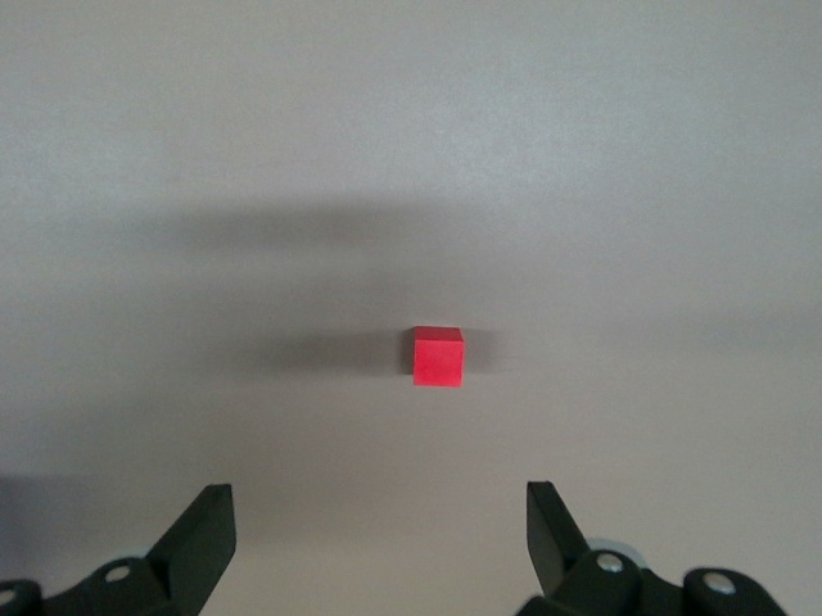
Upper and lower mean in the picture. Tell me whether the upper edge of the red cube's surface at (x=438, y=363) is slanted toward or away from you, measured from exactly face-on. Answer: Toward
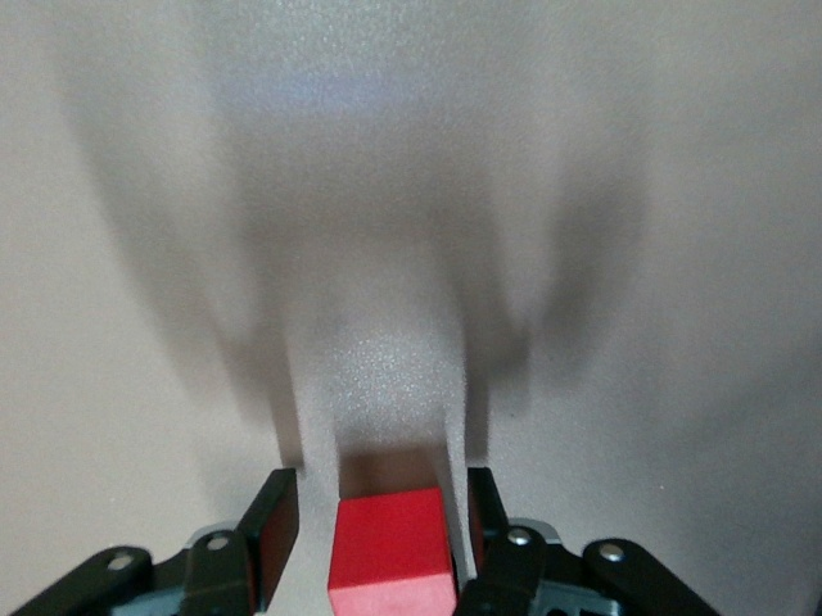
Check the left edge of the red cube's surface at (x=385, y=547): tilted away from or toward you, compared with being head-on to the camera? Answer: Away
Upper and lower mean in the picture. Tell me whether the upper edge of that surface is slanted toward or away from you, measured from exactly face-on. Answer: Away
